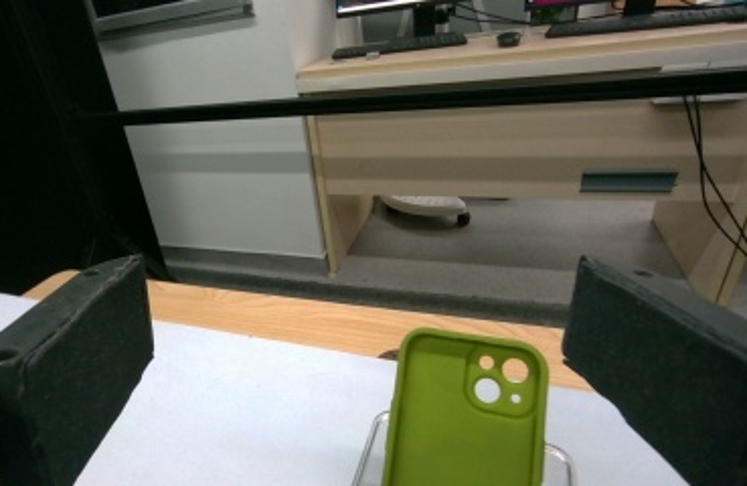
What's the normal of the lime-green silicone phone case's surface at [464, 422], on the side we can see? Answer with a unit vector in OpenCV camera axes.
[-0.20, -0.28, -0.94]

